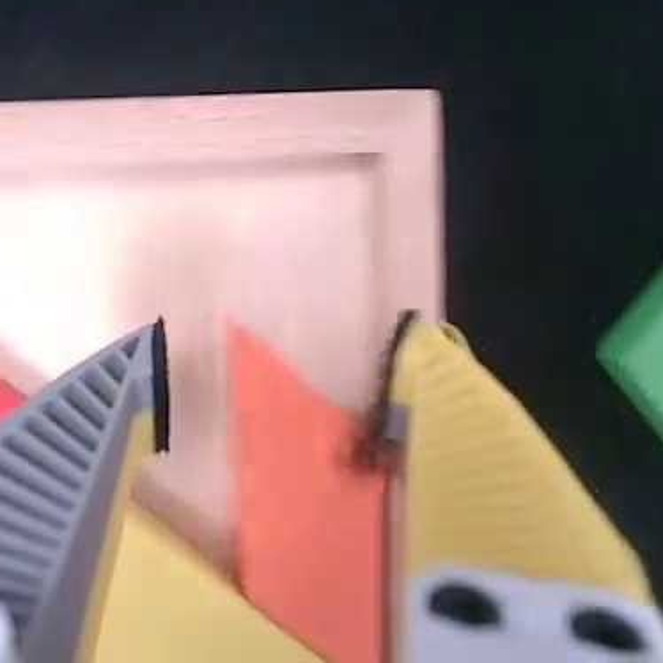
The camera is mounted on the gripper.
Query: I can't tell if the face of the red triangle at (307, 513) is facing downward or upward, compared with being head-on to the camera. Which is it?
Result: down
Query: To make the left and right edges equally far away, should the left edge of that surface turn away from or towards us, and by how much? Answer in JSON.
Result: {"turn": "away", "degrees": 21}
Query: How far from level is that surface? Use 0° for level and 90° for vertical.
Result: 2 degrees
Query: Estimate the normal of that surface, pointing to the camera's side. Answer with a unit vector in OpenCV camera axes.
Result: x=0.37, y=0.19, z=-0.91
